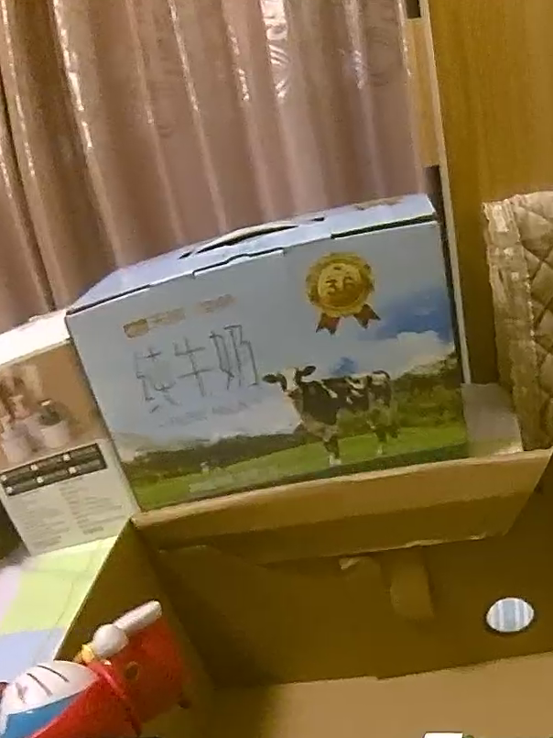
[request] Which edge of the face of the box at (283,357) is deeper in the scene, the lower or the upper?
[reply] The lower edge.
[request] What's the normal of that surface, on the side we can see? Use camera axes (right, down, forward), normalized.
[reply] (-0.11, 0.38, -0.92)
